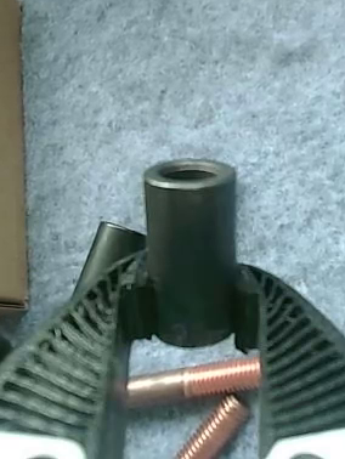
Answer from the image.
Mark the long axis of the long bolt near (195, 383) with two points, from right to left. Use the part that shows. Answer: (261, 372) and (127, 394)
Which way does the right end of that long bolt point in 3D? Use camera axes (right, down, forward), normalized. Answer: [0.92, -0.21, -0.33]
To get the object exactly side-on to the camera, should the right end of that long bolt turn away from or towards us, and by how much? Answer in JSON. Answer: {"turn": "away", "degrees": 20}
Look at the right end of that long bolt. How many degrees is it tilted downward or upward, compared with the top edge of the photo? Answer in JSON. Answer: {"direction": "up", "degrees": 9}
